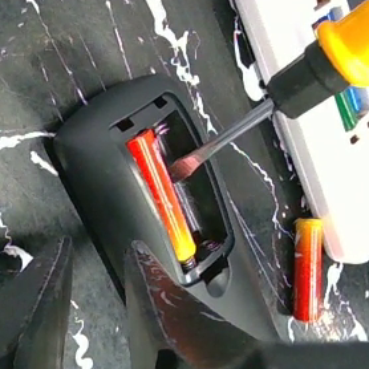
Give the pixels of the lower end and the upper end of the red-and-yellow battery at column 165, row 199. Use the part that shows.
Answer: column 192, row 265 and column 138, row 133
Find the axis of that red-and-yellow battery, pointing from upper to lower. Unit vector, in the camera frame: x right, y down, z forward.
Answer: [0.35, 0.88, 0.31]
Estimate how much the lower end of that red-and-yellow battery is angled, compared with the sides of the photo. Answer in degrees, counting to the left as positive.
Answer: -22
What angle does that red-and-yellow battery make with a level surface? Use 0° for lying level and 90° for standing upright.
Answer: 1°
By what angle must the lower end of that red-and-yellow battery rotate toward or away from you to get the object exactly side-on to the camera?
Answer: turn it toward me by 19°
